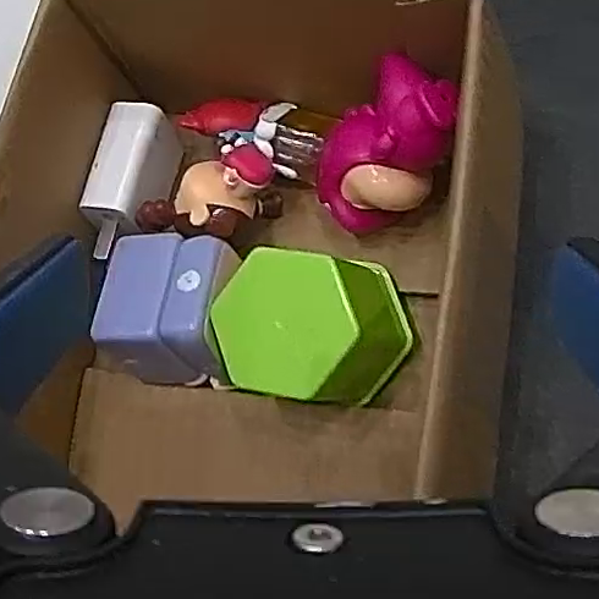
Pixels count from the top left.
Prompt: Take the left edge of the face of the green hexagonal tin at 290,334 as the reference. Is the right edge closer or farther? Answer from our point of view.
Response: Closer.

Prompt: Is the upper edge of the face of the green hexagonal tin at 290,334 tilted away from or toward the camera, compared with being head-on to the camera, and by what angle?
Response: 3 deg away.

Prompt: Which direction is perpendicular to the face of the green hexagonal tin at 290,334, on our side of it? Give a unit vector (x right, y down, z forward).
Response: (-0.36, -0.09, -0.93)

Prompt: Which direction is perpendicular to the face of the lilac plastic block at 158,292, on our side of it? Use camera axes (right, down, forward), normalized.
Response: (-0.33, -0.46, -0.82)

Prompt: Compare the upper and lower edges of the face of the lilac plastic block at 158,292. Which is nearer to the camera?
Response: Lower.

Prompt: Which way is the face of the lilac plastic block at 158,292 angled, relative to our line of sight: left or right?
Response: Left.

